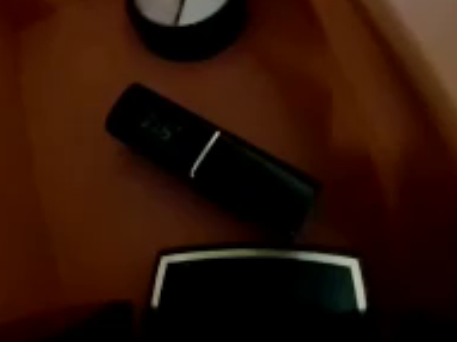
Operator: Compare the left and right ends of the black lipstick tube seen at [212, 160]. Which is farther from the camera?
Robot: The left end
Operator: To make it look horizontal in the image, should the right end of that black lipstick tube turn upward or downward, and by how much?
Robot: Turn it upward by 29 degrees
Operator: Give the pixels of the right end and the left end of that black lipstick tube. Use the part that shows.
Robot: [309, 214] and [114, 104]
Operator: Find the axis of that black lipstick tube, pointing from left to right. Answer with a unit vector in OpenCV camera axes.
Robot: [0.85, 0.48, -0.24]
